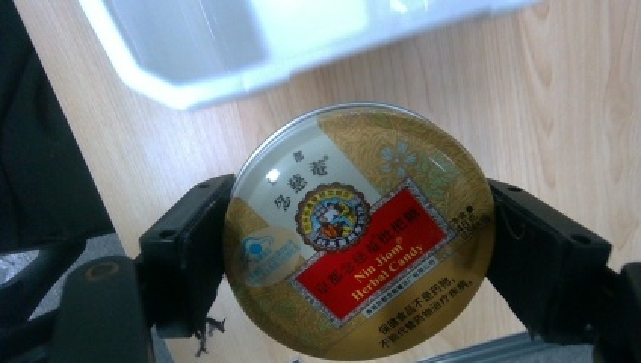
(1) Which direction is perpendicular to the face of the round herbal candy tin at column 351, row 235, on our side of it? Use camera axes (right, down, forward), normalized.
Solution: (0.04, 0.22, -0.97)
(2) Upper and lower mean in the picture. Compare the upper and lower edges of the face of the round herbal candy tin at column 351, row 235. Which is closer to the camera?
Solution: Upper.
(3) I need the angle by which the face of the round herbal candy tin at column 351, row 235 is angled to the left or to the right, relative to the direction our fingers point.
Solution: 2° right.
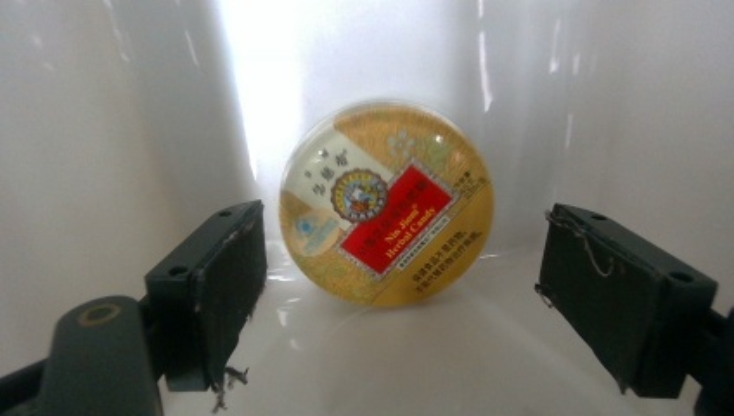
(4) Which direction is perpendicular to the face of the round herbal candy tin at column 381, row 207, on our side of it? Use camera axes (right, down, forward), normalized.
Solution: (0.02, 0.36, -0.93)
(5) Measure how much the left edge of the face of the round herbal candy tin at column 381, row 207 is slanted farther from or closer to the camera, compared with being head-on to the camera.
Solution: 4° closer.
